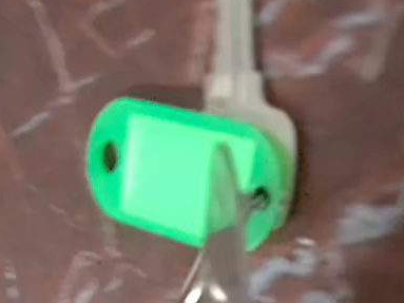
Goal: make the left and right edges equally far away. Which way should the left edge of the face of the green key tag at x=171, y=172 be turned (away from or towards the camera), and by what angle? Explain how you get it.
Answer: Normal (right, down, forward): (-0.53, -0.05, -0.85)
Result: turn it 34° towards the camera
